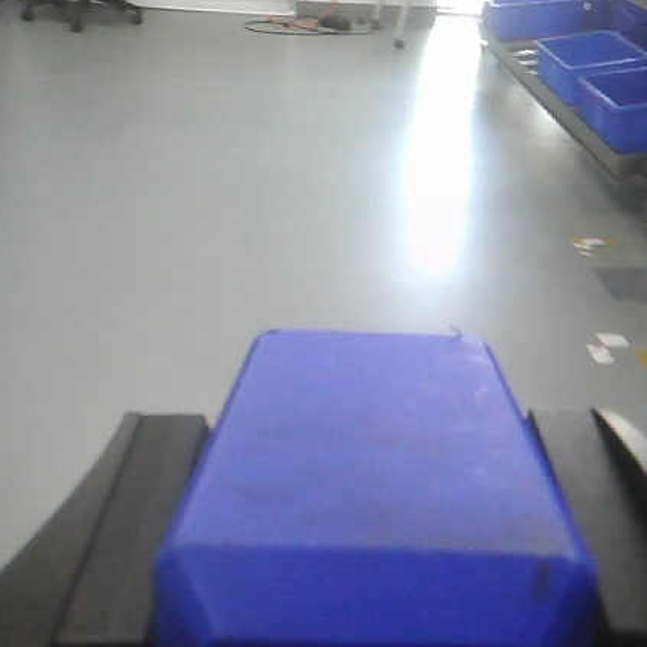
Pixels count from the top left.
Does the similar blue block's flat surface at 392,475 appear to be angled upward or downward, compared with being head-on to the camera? Upward.
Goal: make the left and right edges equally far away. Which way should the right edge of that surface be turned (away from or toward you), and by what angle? Turn it toward me by 4 degrees.
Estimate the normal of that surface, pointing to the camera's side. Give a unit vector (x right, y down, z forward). (0.00, -0.91, -0.42)
